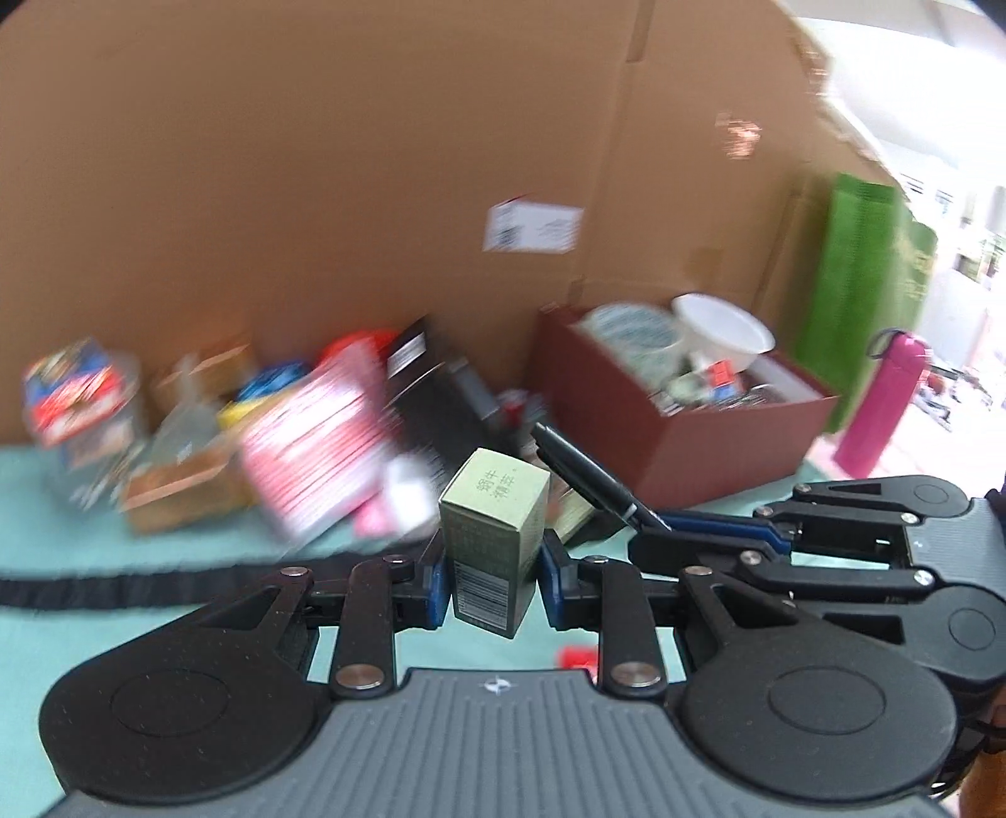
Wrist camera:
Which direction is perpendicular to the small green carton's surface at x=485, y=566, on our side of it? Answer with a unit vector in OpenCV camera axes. x=-0.37, y=0.52, z=-0.77
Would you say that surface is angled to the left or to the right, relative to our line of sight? left
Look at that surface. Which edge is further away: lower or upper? lower
